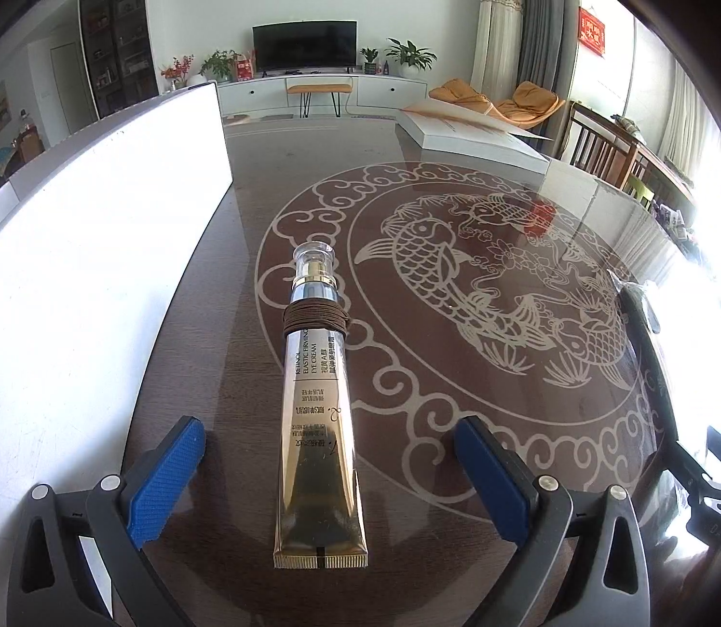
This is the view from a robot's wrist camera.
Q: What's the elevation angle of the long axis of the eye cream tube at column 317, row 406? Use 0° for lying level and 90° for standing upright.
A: 1 degree
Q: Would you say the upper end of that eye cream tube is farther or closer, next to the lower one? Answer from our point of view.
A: farther
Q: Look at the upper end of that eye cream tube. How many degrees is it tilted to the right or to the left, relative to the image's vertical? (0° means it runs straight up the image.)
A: 2 degrees to the left
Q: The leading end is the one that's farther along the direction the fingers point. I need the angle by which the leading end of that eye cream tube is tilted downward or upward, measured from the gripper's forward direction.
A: 39 degrees upward
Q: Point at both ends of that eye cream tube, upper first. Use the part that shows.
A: column 312, row 240 and column 325, row 570
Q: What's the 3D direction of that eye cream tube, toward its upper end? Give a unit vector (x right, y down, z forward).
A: (-0.12, -0.77, 0.63)
